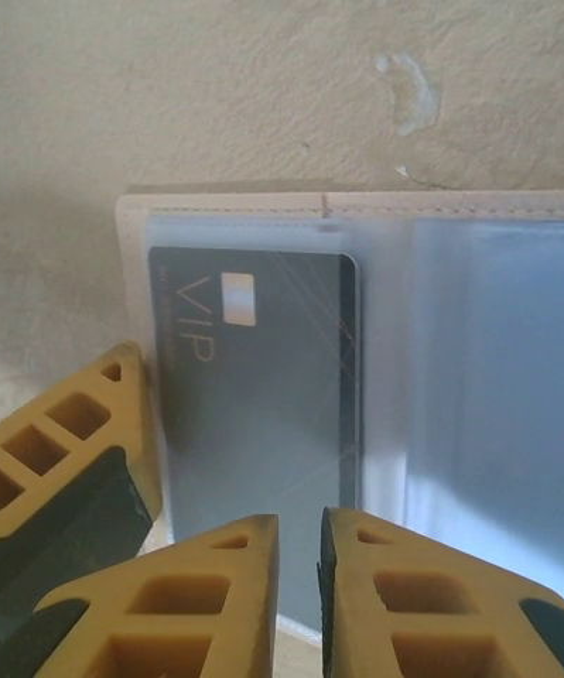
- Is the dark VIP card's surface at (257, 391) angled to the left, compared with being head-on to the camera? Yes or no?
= yes
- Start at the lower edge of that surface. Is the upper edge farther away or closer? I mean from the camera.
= closer
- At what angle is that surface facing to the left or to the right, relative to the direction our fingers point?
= 30° left
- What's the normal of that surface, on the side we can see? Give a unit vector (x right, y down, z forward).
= (-0.53, 0.24, -0.81)
